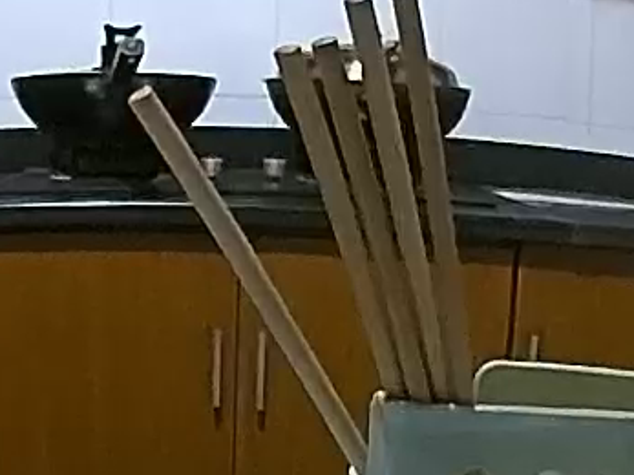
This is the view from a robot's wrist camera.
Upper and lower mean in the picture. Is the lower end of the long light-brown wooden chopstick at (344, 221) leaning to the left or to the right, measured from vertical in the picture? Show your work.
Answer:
Ends: lower (399, 398); upper (284, 46)
Result: to the right
